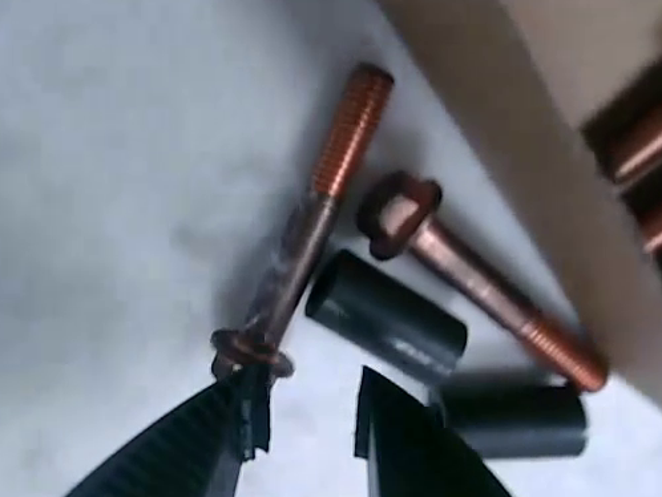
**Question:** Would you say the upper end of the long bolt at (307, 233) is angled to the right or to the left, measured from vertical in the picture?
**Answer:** To the right

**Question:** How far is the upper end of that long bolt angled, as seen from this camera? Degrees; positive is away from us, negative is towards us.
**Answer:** -7

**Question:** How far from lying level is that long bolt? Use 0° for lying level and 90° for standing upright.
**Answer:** 2°

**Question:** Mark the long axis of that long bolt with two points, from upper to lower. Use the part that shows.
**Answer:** (380, 69) and (238, 387)

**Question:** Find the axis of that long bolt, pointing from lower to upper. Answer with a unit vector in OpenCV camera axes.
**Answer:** [0.41, -0.90, -0.12]

